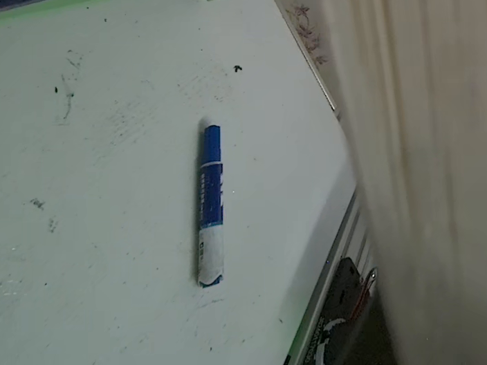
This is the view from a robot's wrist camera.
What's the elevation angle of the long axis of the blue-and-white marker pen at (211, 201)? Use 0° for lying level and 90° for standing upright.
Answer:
1 degree
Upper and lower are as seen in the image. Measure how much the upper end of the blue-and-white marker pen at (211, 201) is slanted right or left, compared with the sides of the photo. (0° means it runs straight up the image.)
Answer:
0 degrees
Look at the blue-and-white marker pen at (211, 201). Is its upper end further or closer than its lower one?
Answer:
further
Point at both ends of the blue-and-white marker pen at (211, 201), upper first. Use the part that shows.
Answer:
(211, 124) and (211, 285)
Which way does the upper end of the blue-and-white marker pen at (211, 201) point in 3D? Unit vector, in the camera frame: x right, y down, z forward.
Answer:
[-0.12, -0.97, 0.19]
